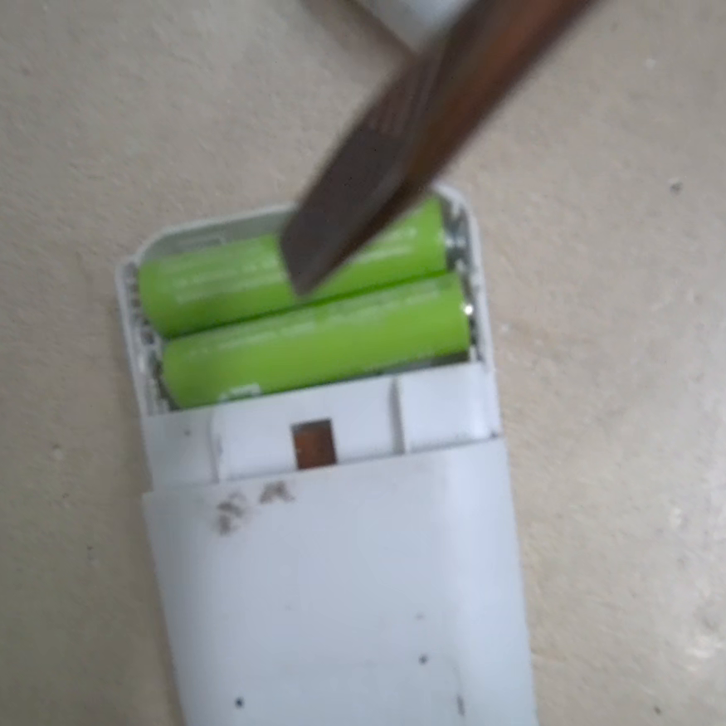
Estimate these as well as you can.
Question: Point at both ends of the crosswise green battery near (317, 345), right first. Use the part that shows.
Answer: (466, 306) and (164, 385)

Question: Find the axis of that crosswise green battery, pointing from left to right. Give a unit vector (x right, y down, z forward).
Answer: [0.97, -0.23, -0.10]

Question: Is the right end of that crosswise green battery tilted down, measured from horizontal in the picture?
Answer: No.

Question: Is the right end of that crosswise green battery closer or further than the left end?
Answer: Closer.

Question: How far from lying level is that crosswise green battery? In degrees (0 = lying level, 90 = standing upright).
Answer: 0 deg.

